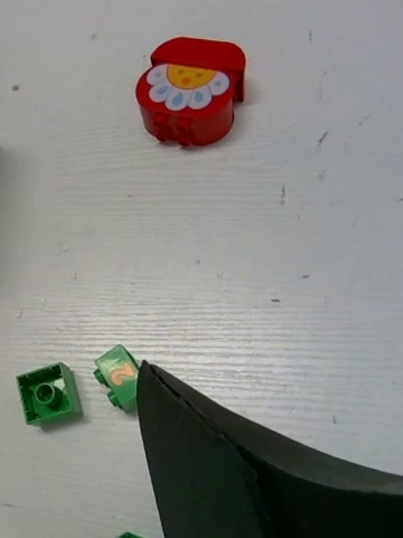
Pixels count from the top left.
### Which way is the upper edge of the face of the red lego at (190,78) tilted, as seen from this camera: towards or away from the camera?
Away.

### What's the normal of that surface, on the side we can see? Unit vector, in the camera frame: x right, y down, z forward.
(-0.05, -0.34, -0.94)

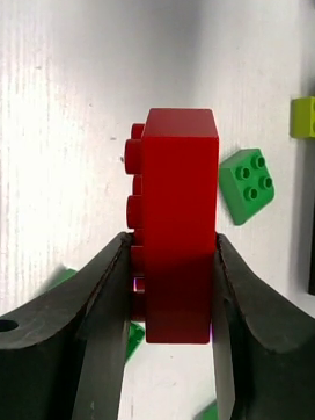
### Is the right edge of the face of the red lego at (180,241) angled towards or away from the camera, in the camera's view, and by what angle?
0°.

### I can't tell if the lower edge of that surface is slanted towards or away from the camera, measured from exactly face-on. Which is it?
Away.

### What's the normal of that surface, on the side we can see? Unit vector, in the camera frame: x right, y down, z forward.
(-0.04, 0.41, -0.91)

